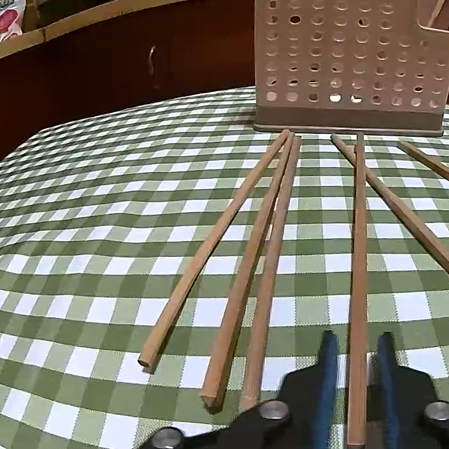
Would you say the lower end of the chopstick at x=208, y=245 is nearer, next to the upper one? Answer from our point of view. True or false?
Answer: True
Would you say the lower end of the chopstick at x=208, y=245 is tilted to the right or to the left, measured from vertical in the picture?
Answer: Left
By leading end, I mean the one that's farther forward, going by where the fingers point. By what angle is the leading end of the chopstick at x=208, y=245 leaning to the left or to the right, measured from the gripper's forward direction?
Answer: Right by 5 degrees
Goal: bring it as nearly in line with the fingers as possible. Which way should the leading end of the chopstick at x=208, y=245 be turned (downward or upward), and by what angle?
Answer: Turn it down by 24 degrees
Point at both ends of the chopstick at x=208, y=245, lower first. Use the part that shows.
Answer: x=142, y=368 and x=287, y=129
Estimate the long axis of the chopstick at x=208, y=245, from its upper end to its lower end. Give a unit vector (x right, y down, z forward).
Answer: (-0.36, 0.57, -0.74)
